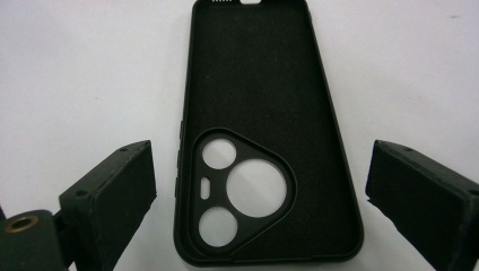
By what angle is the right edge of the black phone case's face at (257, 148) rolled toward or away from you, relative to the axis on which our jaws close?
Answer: 2° toward me
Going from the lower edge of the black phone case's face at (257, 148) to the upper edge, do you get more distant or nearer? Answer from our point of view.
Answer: more distant
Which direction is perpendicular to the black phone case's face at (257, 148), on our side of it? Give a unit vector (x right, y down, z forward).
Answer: x=-0.02, y=-0.44, z=-0.90
